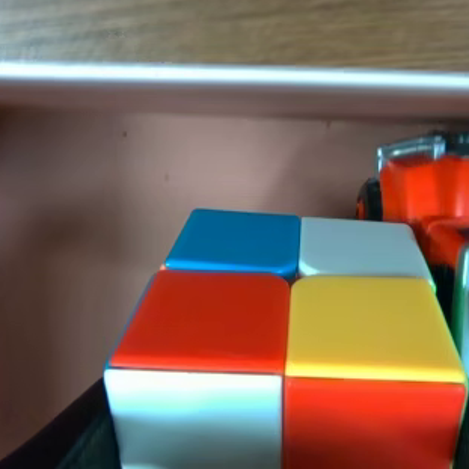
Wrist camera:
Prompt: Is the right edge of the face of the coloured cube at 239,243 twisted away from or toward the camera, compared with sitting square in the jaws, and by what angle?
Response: away by 3°

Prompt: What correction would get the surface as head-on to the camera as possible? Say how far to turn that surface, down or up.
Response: turn it down by 57°

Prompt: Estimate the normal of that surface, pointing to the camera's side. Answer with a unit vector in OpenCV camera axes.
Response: [0.00, -0.84, -0.54]

